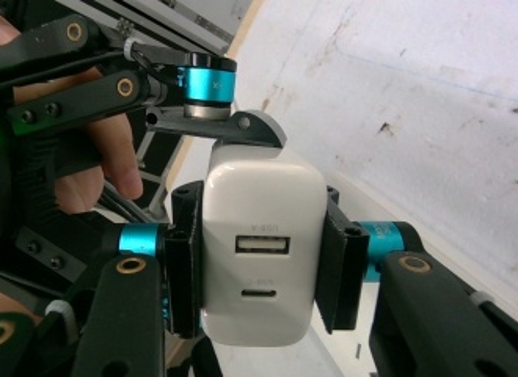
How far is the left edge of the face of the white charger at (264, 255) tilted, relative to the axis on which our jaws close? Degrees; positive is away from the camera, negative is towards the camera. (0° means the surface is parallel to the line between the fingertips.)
1
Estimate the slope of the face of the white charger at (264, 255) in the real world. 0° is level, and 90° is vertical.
66 deg
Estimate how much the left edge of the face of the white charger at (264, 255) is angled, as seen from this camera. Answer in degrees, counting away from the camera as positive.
-7
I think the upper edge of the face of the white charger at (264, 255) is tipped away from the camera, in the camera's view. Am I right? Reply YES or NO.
NO
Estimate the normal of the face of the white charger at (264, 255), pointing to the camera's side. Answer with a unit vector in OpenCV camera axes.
(0.11, 0.23, -0.97)
